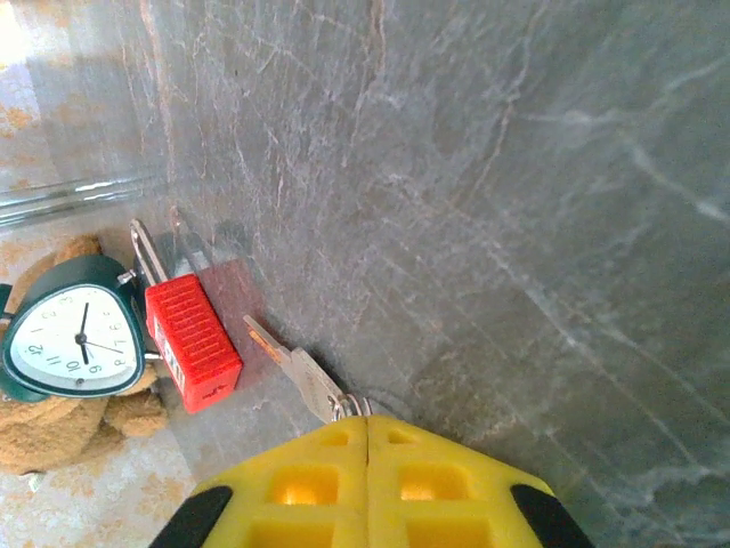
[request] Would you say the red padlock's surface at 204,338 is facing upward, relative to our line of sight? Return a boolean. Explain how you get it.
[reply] Normal (right, down, forward): (0.32, -0.47, -0.82)
Result: True
